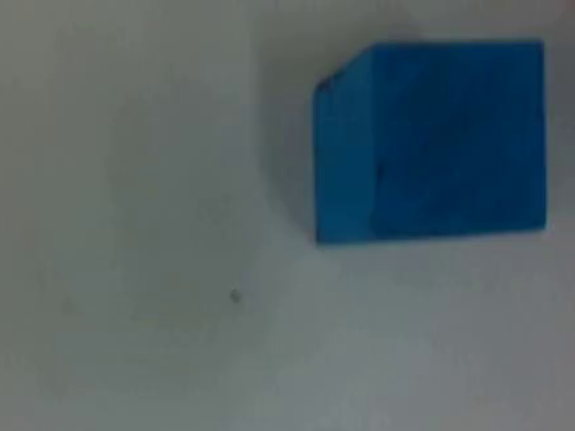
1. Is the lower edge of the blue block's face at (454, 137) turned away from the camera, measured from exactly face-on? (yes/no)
no
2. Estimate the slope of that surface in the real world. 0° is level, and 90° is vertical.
5 deg
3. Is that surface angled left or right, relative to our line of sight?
right
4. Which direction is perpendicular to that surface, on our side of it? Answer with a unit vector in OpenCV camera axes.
x=0.23, y=-0.08, z=-0.97
